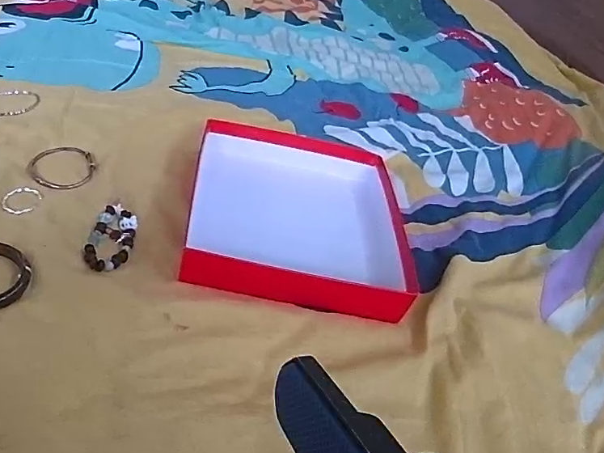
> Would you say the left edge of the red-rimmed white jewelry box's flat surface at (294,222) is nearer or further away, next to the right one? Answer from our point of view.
nearer
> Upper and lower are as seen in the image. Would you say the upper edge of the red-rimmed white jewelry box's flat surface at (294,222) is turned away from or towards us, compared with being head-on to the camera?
away from us
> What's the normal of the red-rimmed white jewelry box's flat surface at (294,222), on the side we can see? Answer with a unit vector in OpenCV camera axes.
(0.27, -0.71, -0.65)
